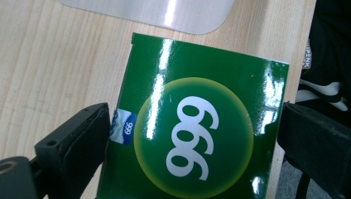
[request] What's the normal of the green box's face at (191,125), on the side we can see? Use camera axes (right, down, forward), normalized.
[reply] (-0.02, -0.06, -1.00)
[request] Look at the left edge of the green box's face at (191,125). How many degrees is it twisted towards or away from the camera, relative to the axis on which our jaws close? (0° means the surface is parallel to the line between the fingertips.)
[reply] 1 deg away.
